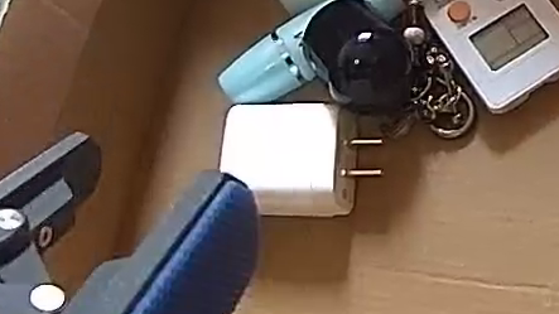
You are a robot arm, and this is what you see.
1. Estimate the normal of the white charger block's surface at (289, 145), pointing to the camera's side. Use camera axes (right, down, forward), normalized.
x=-0.40, y=-0.32, z=-0.86
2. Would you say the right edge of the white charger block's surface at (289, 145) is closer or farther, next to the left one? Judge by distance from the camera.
Closer.
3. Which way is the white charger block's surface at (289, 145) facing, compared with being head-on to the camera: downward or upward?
Up.
